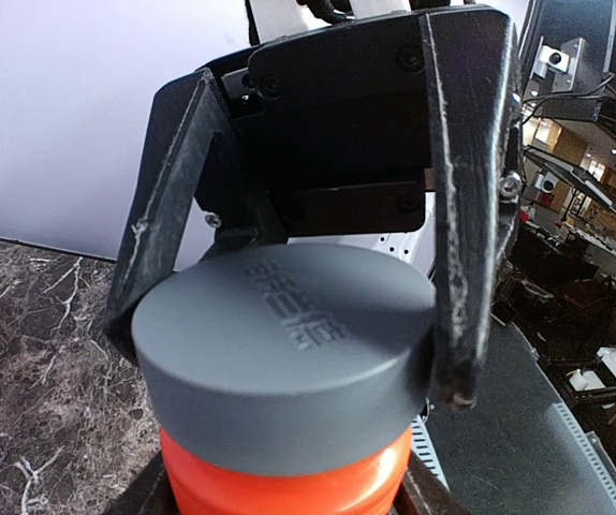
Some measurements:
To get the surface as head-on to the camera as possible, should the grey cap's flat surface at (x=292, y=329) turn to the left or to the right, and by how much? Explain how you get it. Normal (right, down, forward): x=-0.03, y=-0.93, z=-0.37
Result: Turn it 5 degrees right
